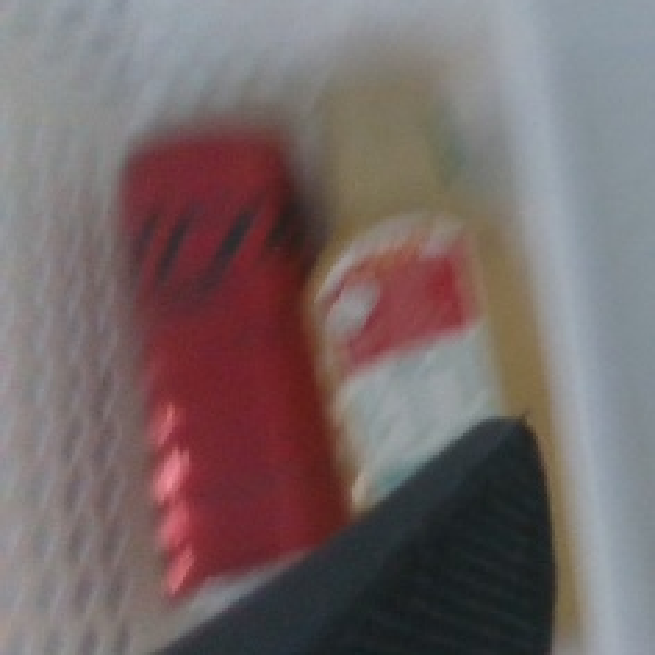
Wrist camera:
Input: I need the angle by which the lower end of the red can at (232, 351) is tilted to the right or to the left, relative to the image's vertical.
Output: 7° right.
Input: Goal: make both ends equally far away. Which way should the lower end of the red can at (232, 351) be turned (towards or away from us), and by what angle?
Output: Turn it 19° away from us.
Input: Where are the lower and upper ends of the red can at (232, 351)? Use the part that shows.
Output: (260, 578) and (205, 129)
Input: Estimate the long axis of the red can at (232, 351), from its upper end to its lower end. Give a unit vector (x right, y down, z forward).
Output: [0.15, 0.93, -0.33]
